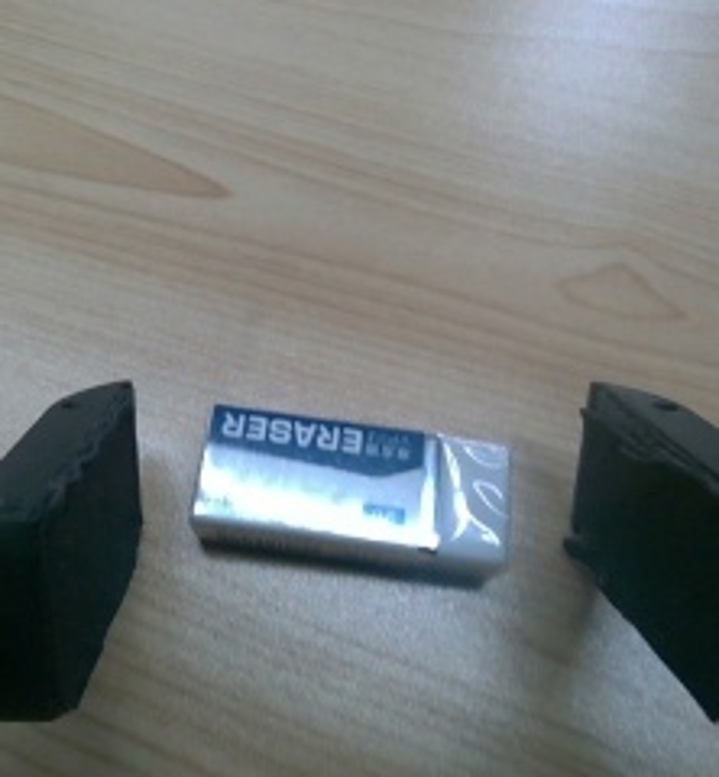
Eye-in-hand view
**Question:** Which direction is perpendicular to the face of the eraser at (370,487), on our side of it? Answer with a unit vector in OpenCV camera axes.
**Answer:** [0.11, -0.29, -0.95]

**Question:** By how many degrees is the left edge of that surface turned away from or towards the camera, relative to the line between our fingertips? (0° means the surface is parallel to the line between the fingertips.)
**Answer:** Towards by 1 degree

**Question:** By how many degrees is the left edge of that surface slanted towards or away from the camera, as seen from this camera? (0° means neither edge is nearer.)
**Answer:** Towards by 7 degrees

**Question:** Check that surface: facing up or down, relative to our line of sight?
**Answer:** Up

